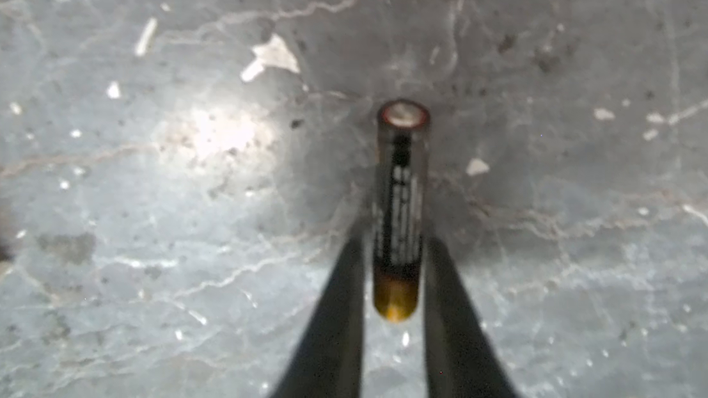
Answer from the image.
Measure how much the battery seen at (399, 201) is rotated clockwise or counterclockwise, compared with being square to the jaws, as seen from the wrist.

clockwise by 4 degrees

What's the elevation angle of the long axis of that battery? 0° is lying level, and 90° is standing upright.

7 degrees

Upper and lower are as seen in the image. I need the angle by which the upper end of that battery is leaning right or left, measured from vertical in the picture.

right by 5 degrees

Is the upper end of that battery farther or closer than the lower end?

closer

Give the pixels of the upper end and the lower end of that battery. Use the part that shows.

(407, 99) and (389, 321)

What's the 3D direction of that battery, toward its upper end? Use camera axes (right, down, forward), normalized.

[0.03, -0.82, -0.57]

